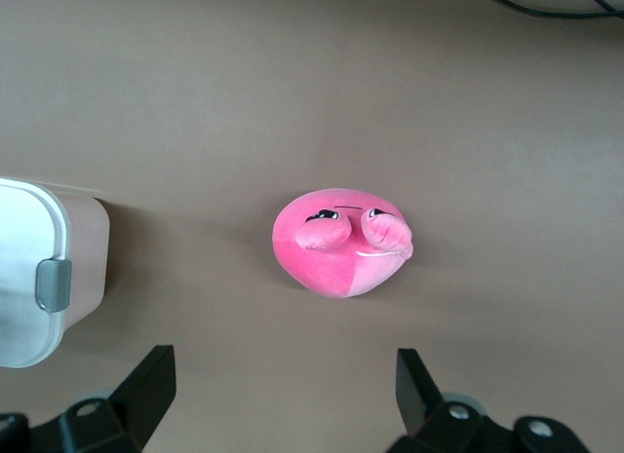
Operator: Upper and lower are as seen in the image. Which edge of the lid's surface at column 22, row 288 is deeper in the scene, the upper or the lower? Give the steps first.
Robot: Normal (right, down, forward): (-0.03, 0.11, -0.99)
Result: Lower.
